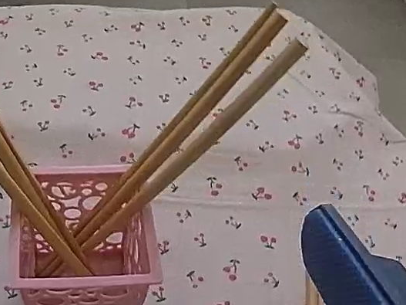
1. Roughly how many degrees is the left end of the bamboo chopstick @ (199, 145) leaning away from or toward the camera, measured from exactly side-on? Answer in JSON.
{"direction": "away", "degrees": 29}
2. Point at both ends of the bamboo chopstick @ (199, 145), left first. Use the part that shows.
(91, 242) and (302, 43)
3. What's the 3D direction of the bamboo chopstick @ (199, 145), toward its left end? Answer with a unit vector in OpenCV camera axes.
(-0.66, 0.61, 0.44)
